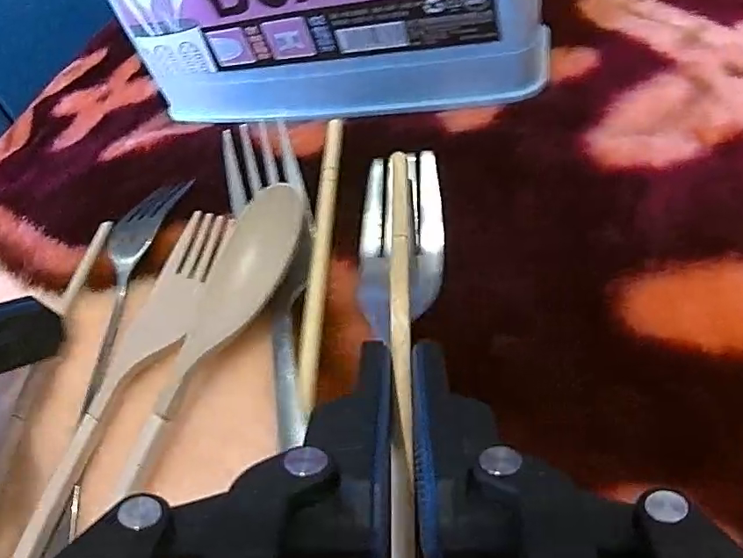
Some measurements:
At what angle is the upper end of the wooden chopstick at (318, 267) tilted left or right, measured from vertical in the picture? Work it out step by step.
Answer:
Ends: upper (337, 119); lower (304, 415)
Result: 6° right
